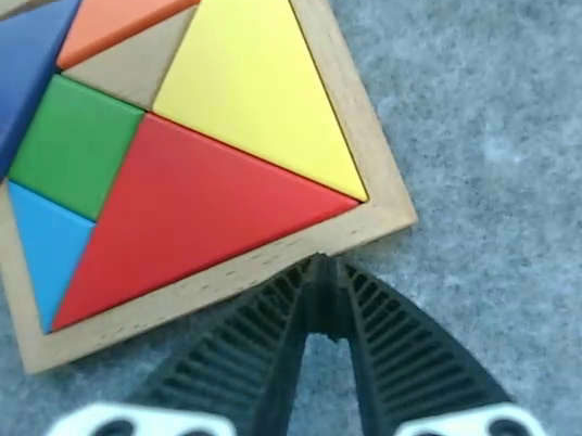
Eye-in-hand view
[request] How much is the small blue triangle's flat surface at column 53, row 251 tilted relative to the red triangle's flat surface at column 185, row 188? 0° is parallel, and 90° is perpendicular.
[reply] 5°
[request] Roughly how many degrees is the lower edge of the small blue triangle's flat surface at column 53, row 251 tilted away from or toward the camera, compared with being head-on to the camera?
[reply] toward by 1°
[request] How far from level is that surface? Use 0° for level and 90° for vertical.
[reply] 4°
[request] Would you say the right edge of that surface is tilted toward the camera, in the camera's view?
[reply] yes
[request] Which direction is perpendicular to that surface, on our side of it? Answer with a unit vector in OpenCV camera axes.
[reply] (-0.22, -0.05, -0.97)
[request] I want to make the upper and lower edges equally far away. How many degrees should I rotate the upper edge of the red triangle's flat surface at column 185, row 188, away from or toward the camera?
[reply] turn it toward the camera by 4°
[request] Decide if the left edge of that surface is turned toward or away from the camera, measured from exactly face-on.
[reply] away
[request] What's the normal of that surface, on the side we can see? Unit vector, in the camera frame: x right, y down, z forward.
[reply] (-0.29, 0.01, -0.96)
